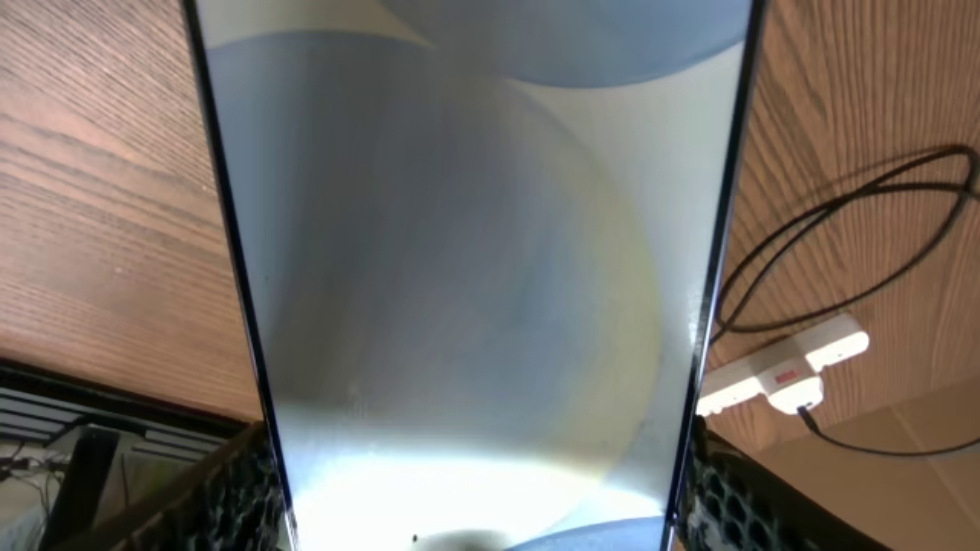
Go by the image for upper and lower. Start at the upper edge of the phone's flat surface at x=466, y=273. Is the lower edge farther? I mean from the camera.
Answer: Yep
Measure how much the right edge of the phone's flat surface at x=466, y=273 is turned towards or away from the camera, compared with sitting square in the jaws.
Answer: 0°
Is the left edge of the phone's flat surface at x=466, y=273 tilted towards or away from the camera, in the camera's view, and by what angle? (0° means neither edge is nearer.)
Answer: Away from the camera by 3°
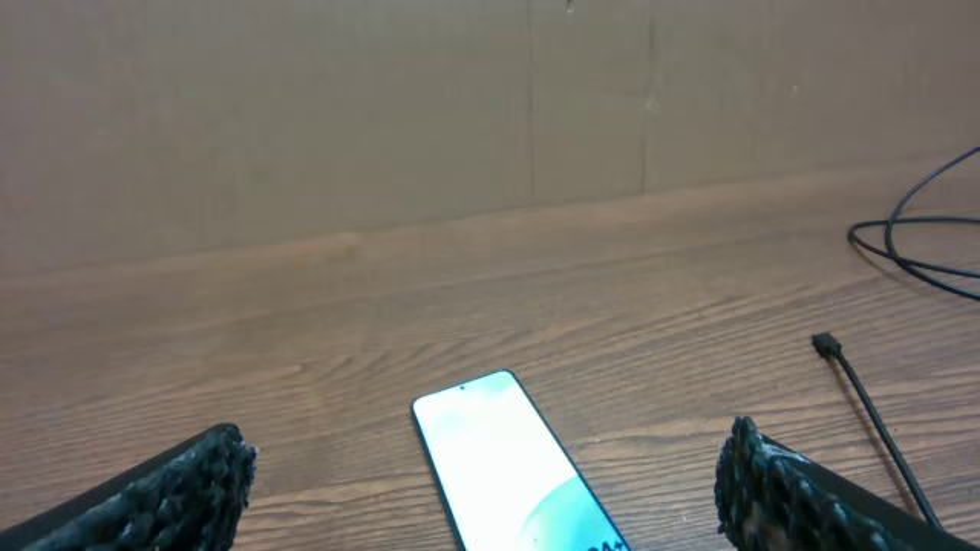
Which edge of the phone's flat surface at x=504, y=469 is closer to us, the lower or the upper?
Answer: The lower edge
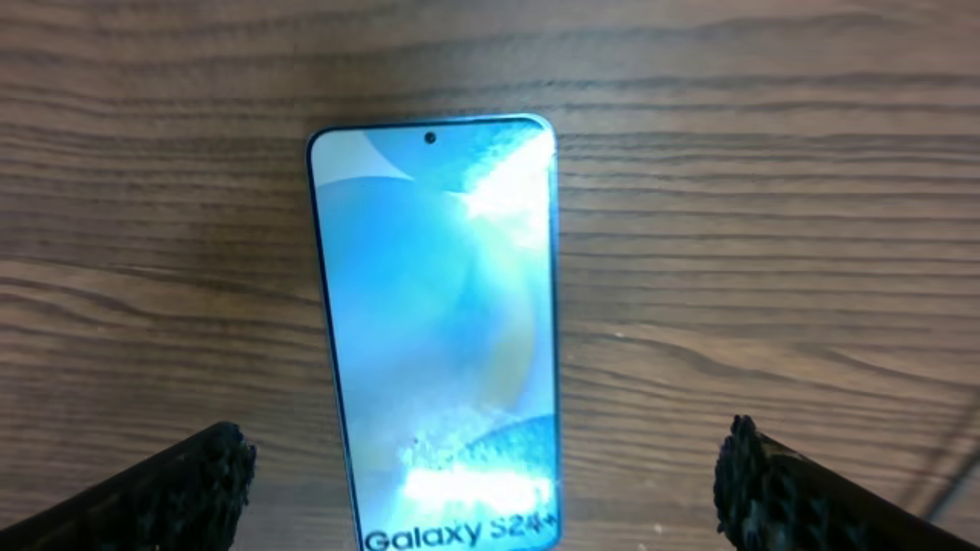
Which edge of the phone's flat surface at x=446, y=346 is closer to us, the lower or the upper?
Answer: The upper edge
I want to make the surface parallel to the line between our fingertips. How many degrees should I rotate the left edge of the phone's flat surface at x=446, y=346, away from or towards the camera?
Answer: Turn it away from the camera by 8°
